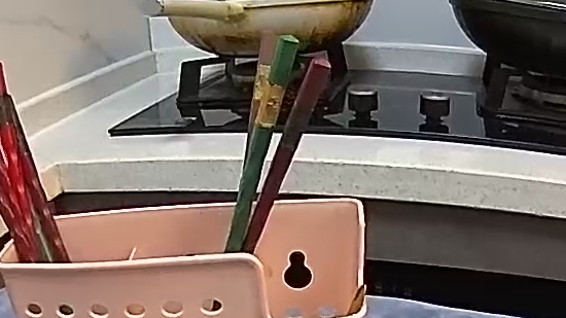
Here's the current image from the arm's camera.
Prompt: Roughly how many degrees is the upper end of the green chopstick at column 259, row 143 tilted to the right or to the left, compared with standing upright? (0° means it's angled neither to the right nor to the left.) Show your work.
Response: Ends: upper column 289, row 35; lower column 231, row 253
Axis, lower to upper (right, down, forward): x=0.25, y=-0.90, z=-0.36
Up: x=-0.04, y=-0.95, z=-0.31
Result: to the right by 16 degrees

